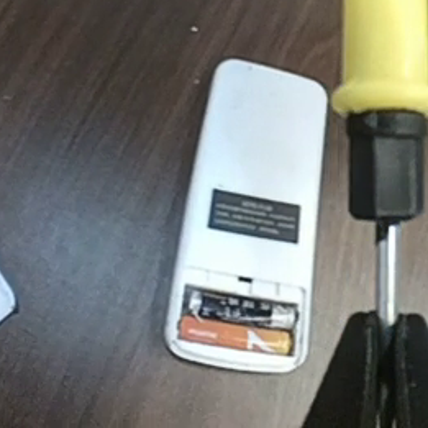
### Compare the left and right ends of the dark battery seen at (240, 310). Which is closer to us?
the left end

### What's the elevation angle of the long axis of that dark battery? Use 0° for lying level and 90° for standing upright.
1°

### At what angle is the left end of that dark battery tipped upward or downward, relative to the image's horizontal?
upward by 9°

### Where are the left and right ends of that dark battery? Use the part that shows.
(184, 301) and (296, 318)

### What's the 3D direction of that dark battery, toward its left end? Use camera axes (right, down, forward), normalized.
[-0.98, -0.19, -0.11]

